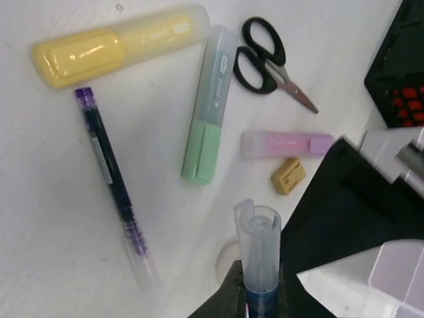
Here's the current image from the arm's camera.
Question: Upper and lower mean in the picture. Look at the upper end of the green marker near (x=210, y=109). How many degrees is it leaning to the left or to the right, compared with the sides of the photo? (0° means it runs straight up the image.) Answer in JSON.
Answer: {"direction": "right", "degrees": 11}

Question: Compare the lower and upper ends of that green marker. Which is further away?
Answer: upper

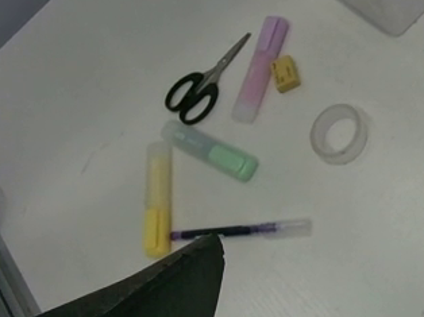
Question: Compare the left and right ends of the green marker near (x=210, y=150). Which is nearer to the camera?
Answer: right

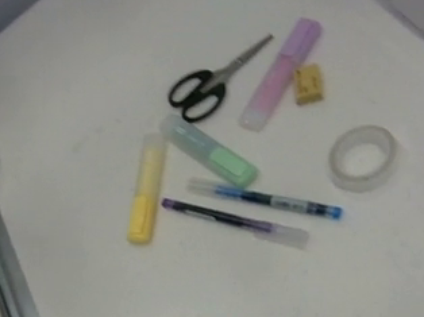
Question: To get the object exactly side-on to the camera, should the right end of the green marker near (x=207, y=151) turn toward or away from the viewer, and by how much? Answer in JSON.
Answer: {"turn": "away", "degrees": 37}

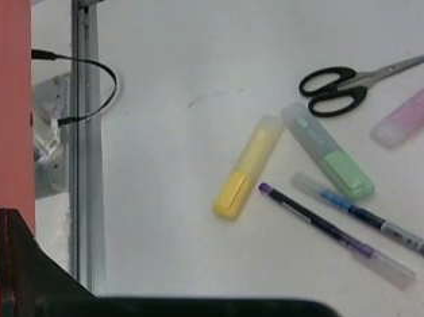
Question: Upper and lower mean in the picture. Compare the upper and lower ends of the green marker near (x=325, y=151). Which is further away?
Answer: upper

